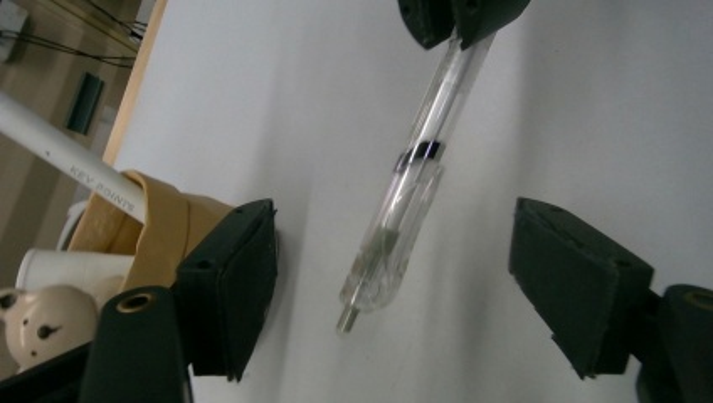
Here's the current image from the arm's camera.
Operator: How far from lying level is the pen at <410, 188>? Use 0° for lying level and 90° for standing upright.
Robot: 8°
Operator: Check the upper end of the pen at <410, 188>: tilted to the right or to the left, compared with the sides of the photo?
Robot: right
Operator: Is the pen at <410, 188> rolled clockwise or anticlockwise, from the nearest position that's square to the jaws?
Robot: clockwise
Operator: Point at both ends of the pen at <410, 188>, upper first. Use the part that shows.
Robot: <474, 27> and <349, 336>
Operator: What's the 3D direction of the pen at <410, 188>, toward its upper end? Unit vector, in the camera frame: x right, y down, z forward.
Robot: [0.36, -0.93, -0.09]
